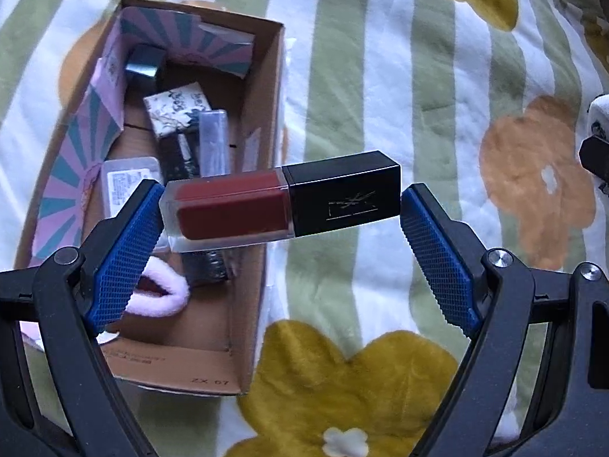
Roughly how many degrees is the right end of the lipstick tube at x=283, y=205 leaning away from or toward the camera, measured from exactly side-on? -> Away from the camera by 4 deg.
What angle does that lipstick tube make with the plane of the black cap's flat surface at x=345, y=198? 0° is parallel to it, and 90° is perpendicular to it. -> 1 deg.
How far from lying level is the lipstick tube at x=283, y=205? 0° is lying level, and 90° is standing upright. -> 7 deg.
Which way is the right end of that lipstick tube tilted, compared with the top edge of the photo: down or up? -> Up.
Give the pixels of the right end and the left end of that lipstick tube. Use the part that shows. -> x=402, y=179 and x=162, y=223
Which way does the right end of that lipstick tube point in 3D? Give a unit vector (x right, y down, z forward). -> x=0.97, y=-0.20, z=0.11
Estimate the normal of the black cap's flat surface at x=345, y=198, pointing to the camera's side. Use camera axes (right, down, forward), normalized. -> x=0.21, y=0.45, z=-0.87
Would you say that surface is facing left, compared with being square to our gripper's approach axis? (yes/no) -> No.
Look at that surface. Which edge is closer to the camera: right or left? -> The left edge.
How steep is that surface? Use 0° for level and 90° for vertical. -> 32 deg.
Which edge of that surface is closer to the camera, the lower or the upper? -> The upper edge.
